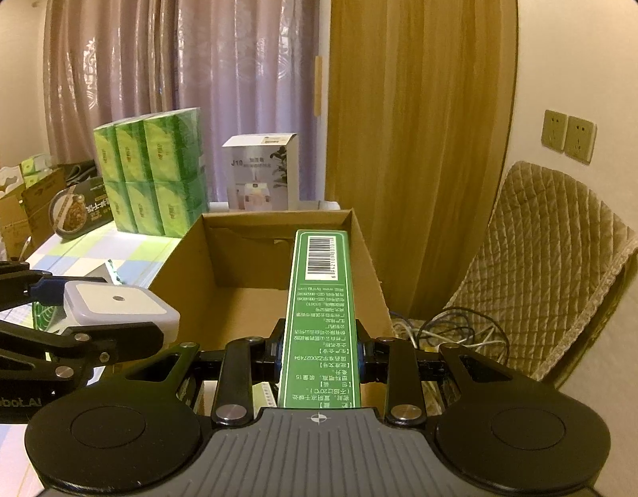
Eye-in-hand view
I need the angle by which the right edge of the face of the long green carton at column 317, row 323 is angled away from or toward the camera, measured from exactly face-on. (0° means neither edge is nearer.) 1° toward
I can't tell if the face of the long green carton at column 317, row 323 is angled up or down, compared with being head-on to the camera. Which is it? Up
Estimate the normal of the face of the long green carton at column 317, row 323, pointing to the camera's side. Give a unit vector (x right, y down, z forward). (-0.01, -0.79, -0.61)
